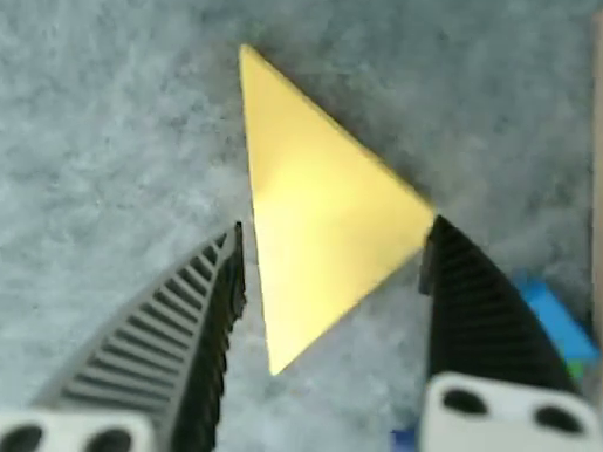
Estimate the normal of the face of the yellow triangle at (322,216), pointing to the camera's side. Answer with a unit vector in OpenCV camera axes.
[-0.01, 0.47, -0.88]
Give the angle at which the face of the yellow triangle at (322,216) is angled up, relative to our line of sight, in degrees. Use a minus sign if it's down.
-27
